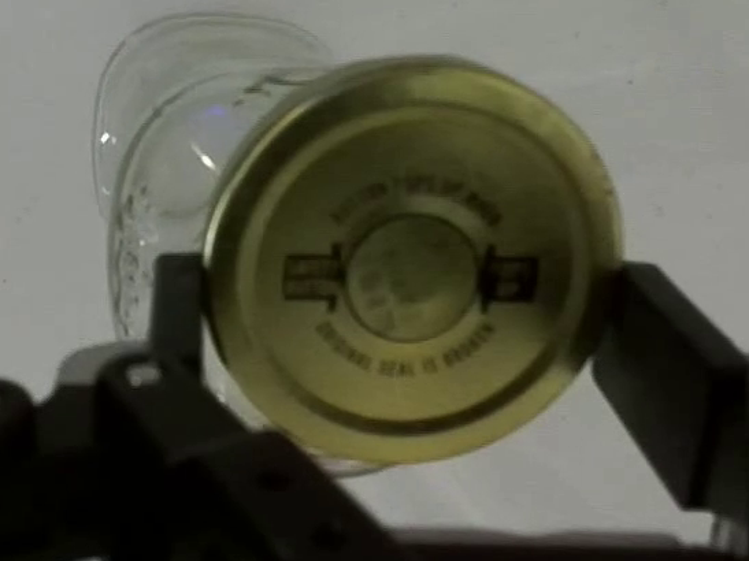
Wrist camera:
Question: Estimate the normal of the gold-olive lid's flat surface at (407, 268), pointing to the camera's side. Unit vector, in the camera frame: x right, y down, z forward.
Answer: x=0.17, y=0.35, z=-0.92

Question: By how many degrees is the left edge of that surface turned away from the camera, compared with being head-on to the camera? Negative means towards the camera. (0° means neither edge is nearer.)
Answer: -13

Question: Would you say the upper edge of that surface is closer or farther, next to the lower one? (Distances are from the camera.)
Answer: Closer.

